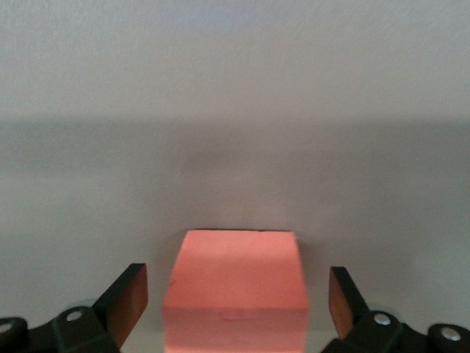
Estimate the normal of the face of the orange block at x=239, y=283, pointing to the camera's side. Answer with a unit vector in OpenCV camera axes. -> x=0.02, y=-0.92, z=-0.39
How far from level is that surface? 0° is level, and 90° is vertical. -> 89°
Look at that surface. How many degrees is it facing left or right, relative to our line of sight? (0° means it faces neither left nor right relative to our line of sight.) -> 1° right
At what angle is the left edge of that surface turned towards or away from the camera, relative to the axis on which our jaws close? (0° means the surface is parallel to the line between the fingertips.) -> 4° towards
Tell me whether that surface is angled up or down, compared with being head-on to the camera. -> up
